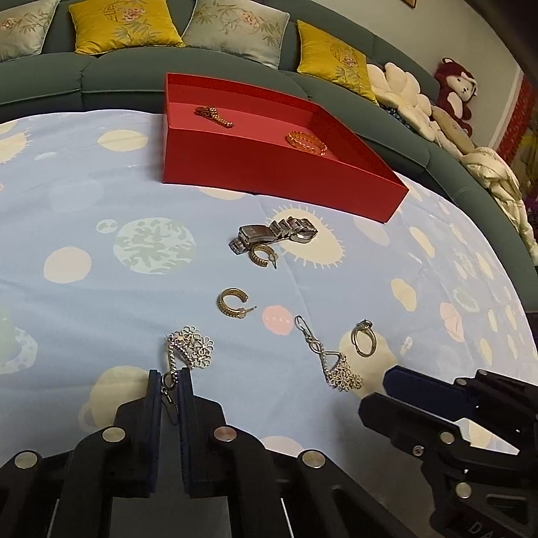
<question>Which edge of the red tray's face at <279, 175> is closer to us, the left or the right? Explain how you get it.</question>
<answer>Normal (right, down, forward): x=0.21, y=0.79, z=-0.58
Result: the left edge</answer>
